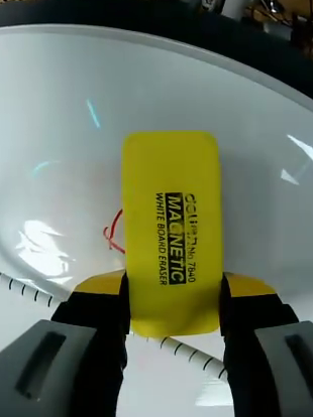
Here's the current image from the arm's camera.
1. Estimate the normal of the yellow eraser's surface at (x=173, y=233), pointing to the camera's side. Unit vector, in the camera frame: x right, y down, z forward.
(-0.03, 0.00, -1.00)
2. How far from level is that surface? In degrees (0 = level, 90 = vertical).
4°
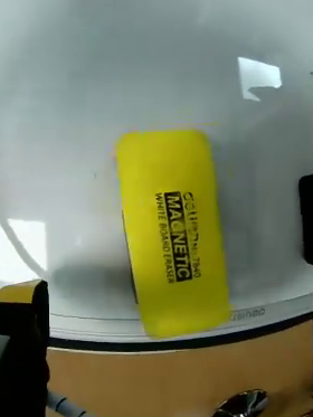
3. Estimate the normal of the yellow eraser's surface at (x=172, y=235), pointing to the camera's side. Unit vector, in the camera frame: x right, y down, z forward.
(0.08, -0.01, -1.00)
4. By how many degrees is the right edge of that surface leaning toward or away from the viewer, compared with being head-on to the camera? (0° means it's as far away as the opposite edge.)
9° away
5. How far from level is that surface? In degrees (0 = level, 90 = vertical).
2°
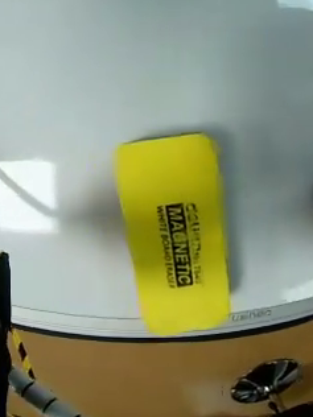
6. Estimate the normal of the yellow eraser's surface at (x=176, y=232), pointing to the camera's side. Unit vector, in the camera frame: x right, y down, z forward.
(-0.01, 0.24, -0.97)
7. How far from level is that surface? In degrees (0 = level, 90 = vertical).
2°
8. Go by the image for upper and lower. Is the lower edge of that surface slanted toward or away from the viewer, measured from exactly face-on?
away
